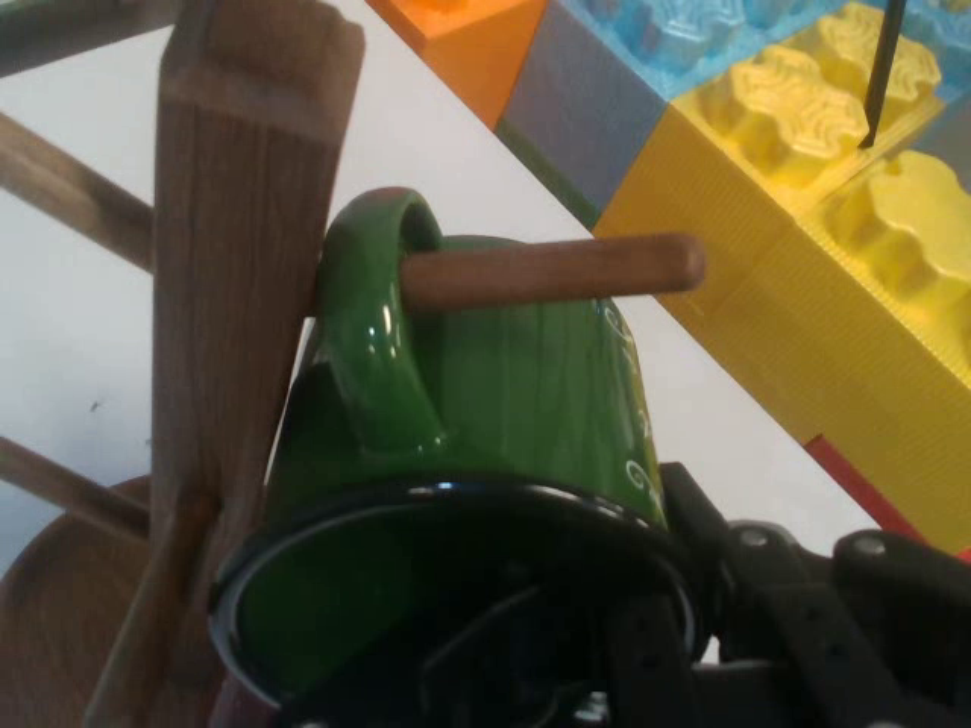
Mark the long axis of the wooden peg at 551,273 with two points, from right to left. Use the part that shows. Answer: 706,262 and 401,284
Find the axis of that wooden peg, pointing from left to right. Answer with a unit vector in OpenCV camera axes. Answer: (0.98, -0.05, -0.16)
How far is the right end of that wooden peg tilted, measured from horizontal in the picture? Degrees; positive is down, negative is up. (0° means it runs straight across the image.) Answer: -4
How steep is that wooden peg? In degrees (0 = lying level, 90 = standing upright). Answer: 27°.
